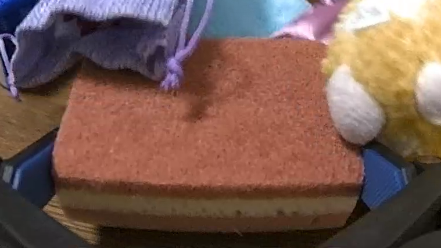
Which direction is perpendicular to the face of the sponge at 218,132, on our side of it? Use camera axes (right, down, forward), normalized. (0.06, -0.62, -0.78)
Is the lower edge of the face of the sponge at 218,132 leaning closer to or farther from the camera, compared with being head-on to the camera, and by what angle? closer to the camera by 37°
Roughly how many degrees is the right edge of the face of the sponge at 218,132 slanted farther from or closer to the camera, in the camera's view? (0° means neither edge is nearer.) farther from the camera by 4°
